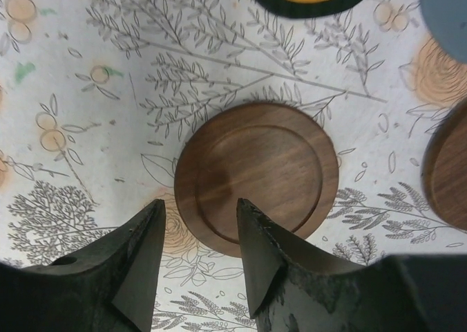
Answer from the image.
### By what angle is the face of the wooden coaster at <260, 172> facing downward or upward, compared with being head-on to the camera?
19 degrees down

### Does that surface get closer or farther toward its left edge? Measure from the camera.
Closer

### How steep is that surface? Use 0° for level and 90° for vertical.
1 degree

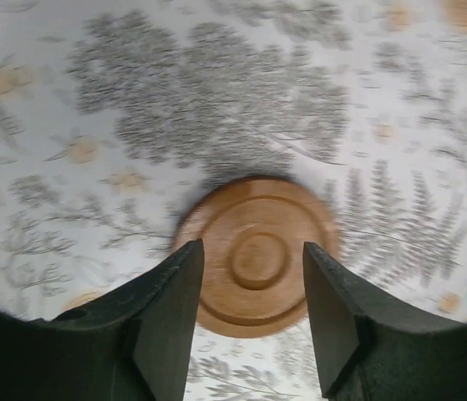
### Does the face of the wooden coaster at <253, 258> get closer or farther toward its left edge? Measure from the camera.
Closer

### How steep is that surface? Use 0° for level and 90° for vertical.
1 degree

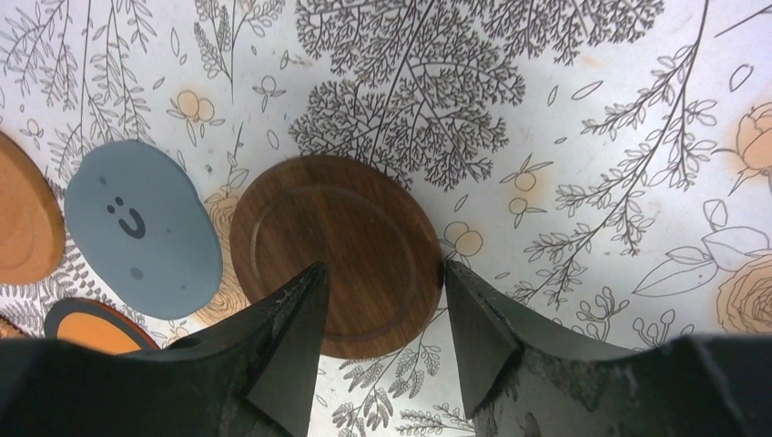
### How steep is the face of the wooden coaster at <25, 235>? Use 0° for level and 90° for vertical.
0 degrees

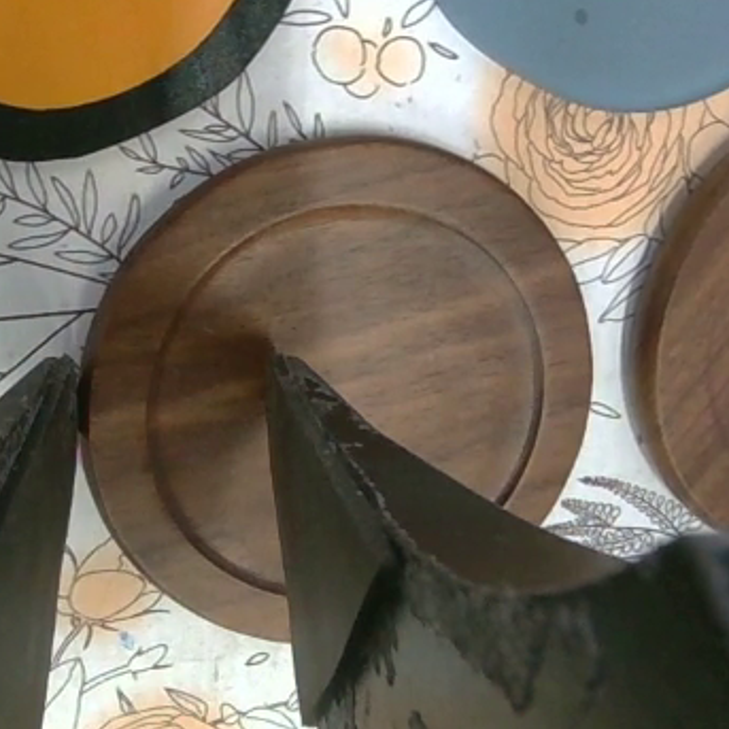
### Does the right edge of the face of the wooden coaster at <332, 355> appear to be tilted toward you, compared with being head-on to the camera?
No

